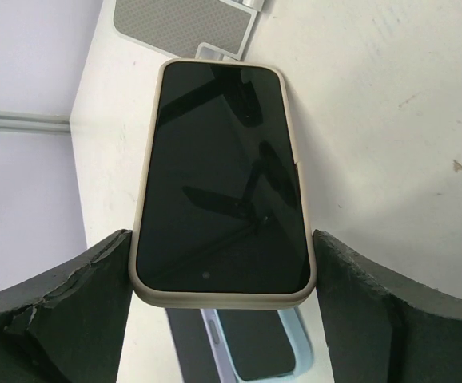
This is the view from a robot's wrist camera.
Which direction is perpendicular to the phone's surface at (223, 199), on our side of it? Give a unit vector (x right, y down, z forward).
x=0.08, y=-0.55, z=-0.83
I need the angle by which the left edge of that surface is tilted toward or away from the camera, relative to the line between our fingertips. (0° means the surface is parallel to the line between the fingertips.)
toward by 4°
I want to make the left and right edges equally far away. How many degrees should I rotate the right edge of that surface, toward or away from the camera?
turn it toward the camera by 4°
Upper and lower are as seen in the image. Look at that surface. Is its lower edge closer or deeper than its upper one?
closer
